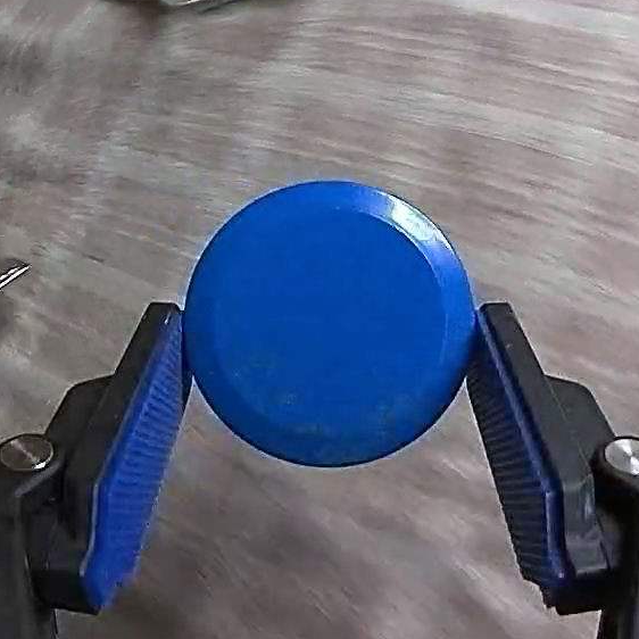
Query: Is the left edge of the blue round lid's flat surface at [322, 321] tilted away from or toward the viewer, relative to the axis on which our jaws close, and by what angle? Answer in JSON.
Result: {"direction": "away", "degrees": 5}
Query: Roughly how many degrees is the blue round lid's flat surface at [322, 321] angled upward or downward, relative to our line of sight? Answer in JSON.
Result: {"direction": "down", "degrees": 1}
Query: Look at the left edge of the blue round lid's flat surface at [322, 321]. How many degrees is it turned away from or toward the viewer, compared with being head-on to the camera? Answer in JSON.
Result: {"direction": "away", "degrees": 5}
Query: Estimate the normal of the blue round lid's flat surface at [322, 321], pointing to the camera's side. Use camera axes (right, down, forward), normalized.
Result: (-0.09, 0.01, -1.00)
